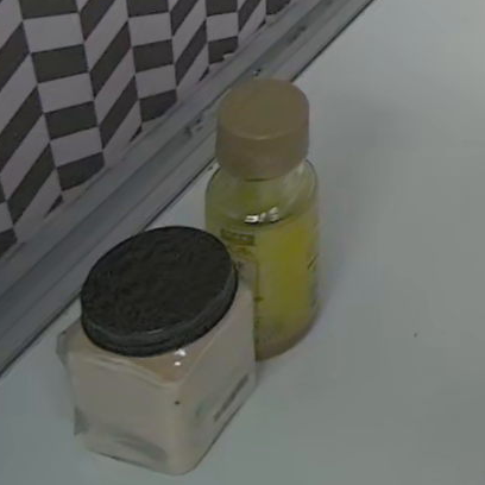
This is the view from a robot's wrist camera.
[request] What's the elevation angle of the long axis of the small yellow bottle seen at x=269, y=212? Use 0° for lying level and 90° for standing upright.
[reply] 81°.
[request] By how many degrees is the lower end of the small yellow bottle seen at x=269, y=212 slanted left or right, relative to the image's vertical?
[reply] Right by 10°.
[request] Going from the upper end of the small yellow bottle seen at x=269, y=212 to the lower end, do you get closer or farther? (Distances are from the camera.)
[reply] Farther.
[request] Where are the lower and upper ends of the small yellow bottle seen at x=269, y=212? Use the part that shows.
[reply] x=293, y=348 and x=246, y=81
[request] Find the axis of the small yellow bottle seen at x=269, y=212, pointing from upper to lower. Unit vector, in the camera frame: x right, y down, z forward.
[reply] [0.16, 0.61, 0.77]
